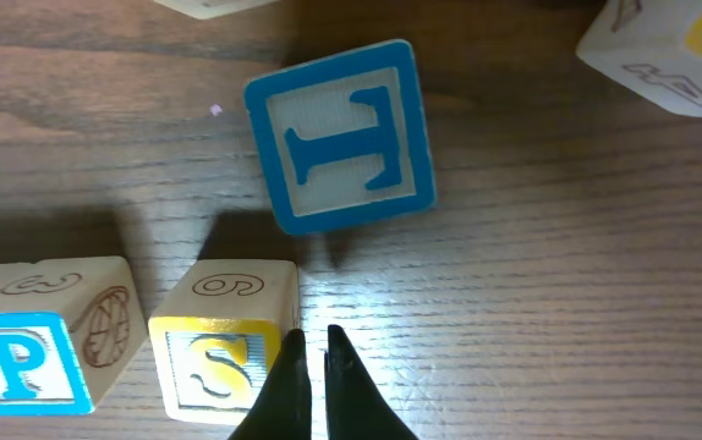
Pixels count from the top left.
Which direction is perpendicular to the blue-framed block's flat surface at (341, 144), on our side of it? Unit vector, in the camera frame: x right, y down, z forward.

[0.00, 0.32, -0.95]

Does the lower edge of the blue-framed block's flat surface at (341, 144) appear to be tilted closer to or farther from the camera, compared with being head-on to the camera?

farther

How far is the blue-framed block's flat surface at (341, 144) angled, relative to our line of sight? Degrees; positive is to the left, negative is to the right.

1

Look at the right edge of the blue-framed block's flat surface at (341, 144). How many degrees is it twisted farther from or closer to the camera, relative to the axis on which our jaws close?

6 degrees closer

